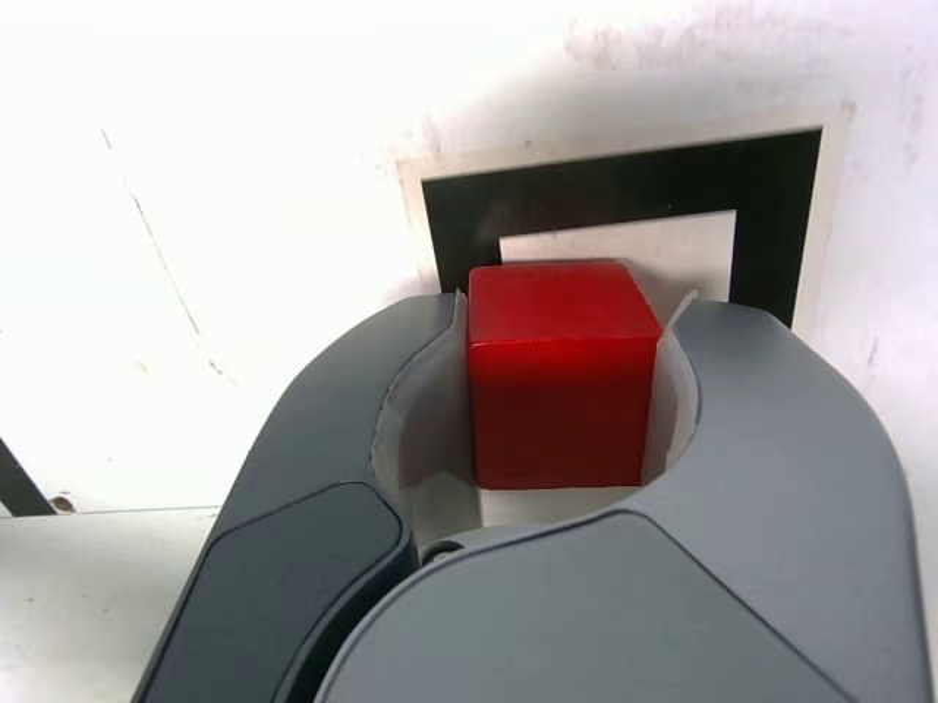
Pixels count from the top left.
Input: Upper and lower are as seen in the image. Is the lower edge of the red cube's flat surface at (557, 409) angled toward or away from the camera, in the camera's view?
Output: away from the camera
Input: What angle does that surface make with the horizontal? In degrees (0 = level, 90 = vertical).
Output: 7 deg
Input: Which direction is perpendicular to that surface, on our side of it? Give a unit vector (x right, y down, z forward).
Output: (-0.05, 0.41, -0.91)
